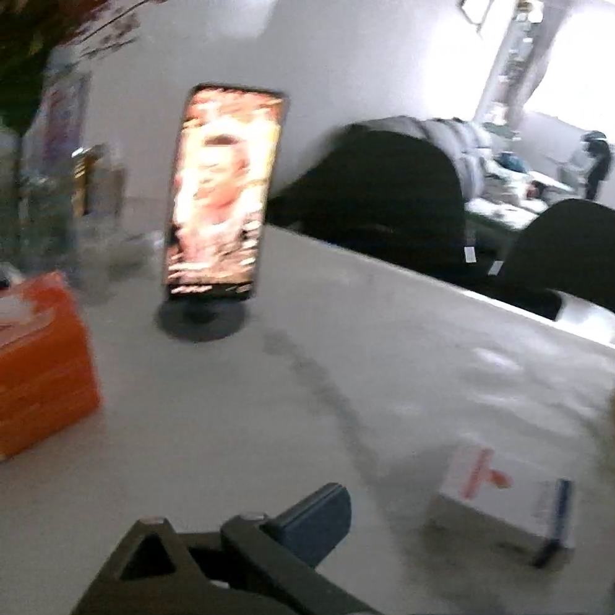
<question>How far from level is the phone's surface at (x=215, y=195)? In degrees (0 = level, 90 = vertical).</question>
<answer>79°.</answer>
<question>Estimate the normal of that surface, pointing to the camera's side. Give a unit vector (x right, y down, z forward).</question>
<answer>(0.31, 0.33, -0.89)</answer>
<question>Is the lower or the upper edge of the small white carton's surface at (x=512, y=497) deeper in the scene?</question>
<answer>Upper.</answer>
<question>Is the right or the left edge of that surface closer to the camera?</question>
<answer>Left.</answer>
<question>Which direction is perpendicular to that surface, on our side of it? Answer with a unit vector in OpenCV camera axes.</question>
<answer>(0.13, -0.87, -0.48)</answer>
